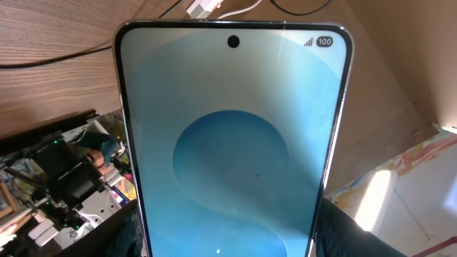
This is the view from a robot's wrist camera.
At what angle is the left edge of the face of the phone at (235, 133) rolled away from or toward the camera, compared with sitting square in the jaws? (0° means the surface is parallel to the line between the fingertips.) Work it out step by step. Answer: Normal (right, down, forward): [-0.01, 0.34, -0.94]
Line between the fingertips: [1.00, 0.01, 0.00]
Result: 0 degrees
